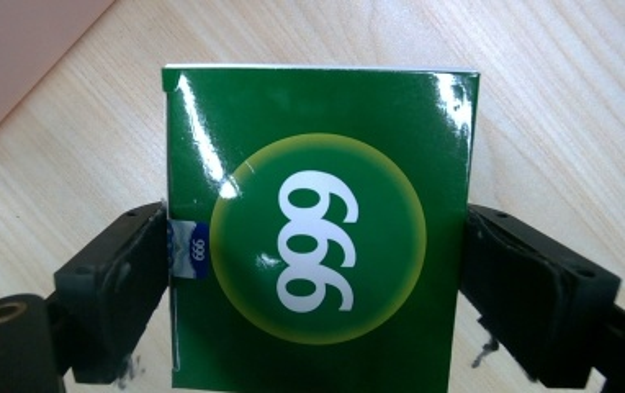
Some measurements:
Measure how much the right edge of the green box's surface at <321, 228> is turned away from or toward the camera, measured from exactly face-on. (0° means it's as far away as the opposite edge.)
Away from the camera by 7 degrees
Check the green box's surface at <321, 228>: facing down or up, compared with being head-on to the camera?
Down
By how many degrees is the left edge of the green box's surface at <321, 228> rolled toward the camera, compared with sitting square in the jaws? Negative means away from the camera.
-1
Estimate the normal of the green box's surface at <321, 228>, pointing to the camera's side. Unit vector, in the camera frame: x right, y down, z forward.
x=0.09, y=0.15, z=-0.98
